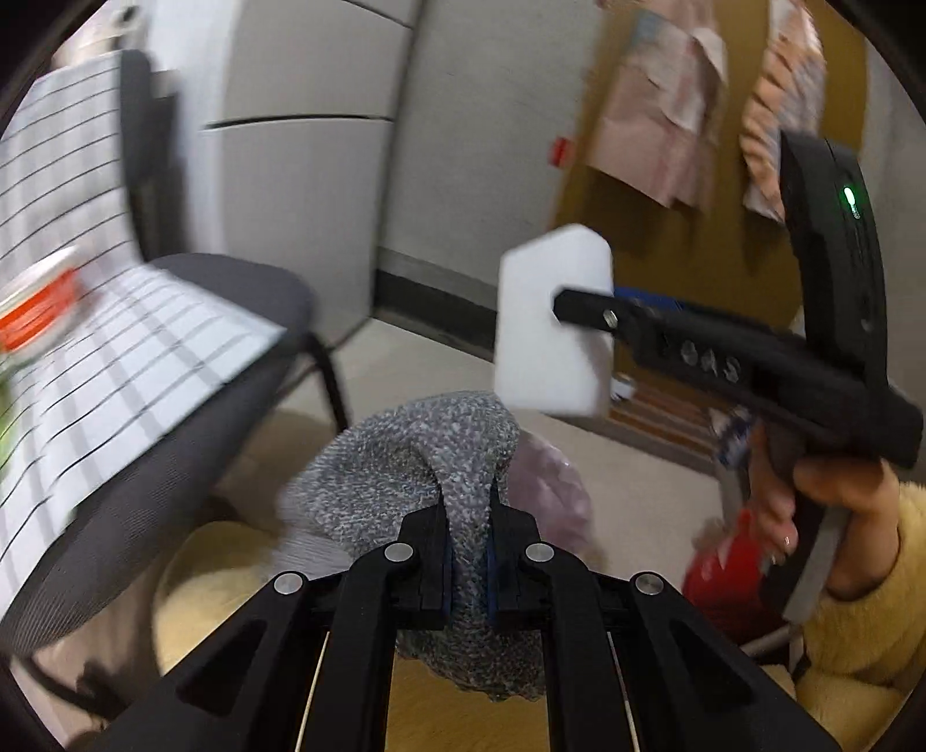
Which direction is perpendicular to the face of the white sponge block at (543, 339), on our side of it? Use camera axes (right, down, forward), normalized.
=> (-0.79, 0.03, -0.61)
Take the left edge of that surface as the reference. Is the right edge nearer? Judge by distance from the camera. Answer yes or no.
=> Yes
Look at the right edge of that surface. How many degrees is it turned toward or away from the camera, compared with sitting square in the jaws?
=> 53 deg toward
